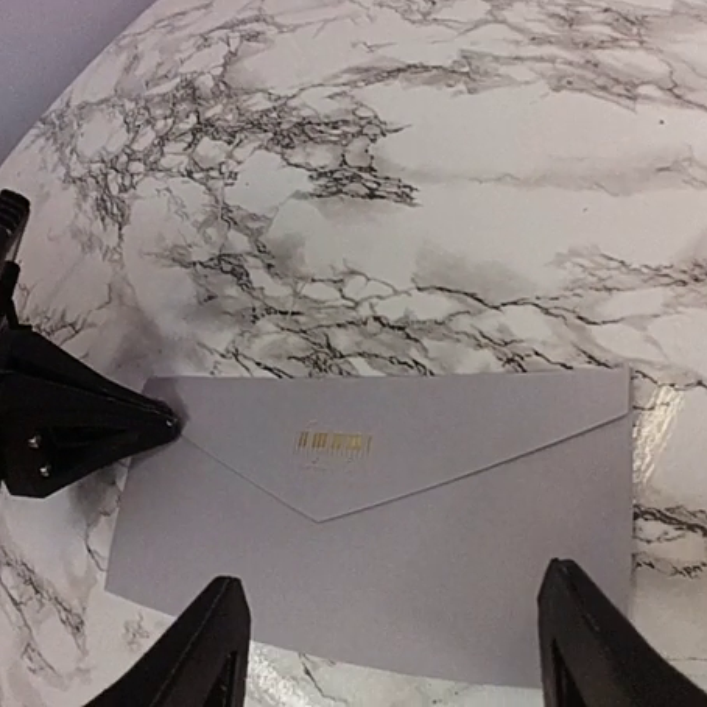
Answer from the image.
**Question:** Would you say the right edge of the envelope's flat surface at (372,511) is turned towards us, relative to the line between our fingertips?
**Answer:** Yes

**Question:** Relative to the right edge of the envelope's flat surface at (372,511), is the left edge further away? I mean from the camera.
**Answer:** Yes

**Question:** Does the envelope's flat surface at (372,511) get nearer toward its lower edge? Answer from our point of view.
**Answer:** Yes

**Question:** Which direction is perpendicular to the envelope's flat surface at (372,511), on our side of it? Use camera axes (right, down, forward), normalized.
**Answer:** (-0.38, -0.41, -0.83)

